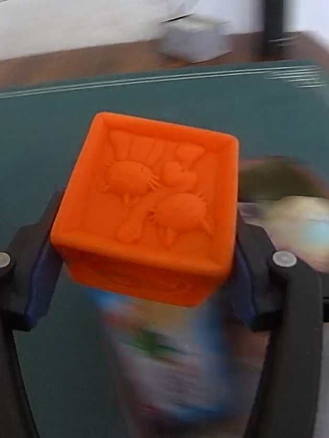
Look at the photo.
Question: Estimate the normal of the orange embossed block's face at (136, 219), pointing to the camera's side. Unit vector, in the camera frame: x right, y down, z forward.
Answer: x=0.07, y=-0.43, z=-0.90

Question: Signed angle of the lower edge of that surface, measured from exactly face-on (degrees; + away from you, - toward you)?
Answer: -26

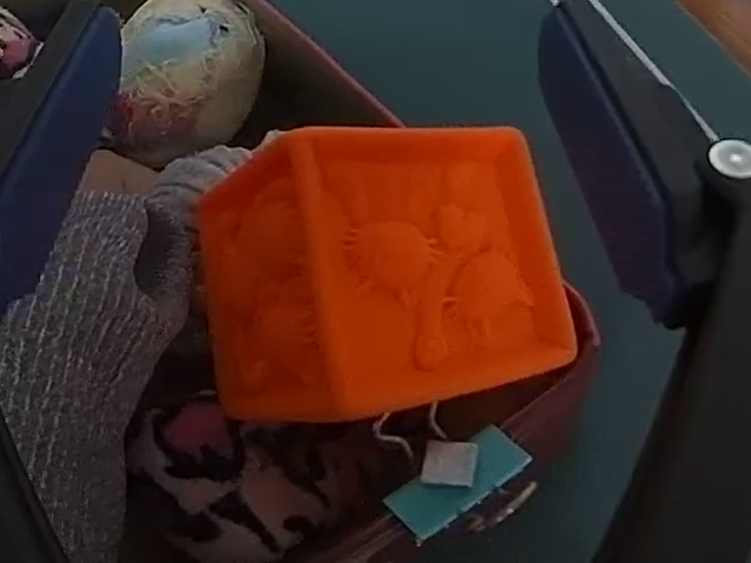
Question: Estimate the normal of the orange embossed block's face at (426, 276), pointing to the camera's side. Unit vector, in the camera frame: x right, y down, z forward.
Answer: x=0.46, y=-0.16, z=-0.88

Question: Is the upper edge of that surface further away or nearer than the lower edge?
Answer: Further away.

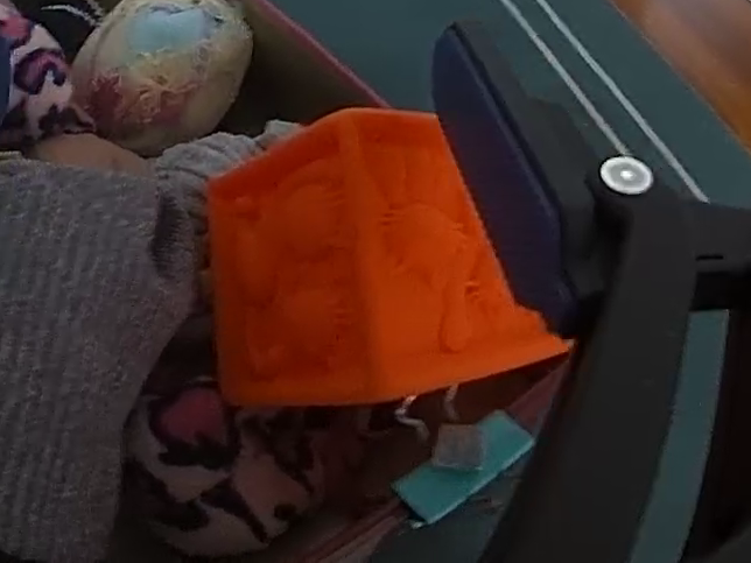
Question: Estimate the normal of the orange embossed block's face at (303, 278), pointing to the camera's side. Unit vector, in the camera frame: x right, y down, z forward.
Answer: x=-0.72, y=0.04, z=-0.69

